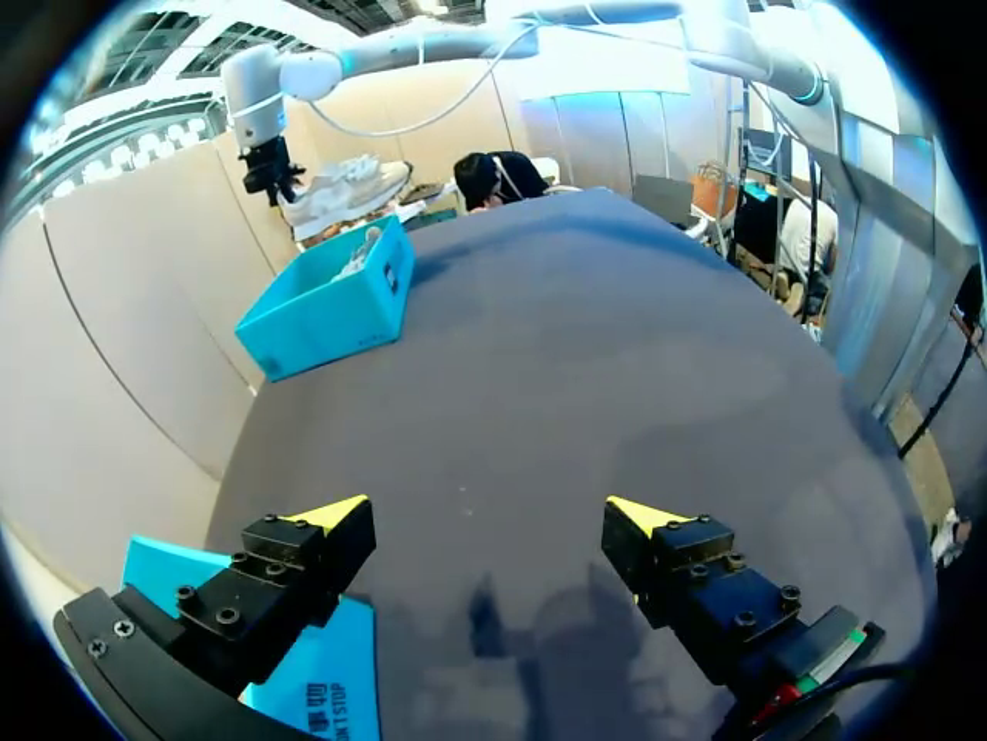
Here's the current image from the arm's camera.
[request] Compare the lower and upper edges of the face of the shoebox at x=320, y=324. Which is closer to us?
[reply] the upper edge
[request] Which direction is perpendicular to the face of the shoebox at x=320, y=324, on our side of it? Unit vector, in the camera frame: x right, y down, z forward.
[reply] x=0.14, y=0.67, z=-0.73
